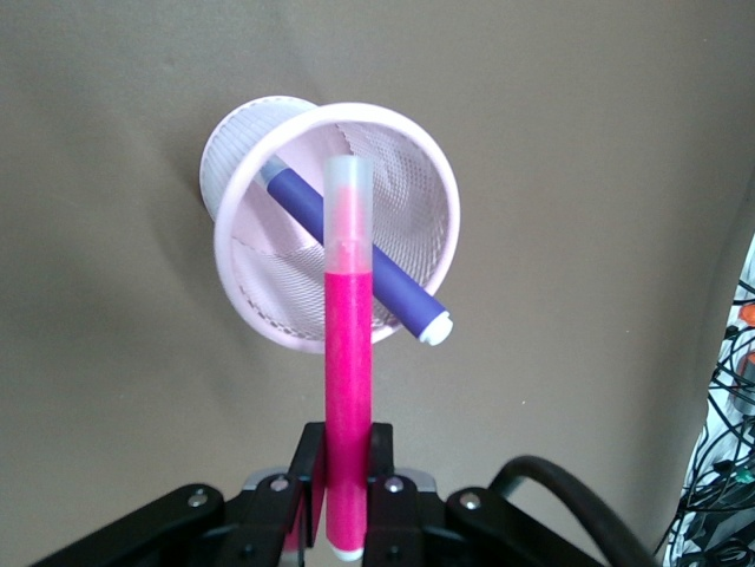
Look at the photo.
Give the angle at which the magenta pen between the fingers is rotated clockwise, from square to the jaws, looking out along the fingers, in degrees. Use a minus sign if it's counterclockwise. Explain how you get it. Ends: upper (348,156); lower (346,560)
Axis, lower to upper (right, down, forward): (0.01, -1.00, -0.07)
Fingers: (0.00, -0.11, 0.99)
Result: 1
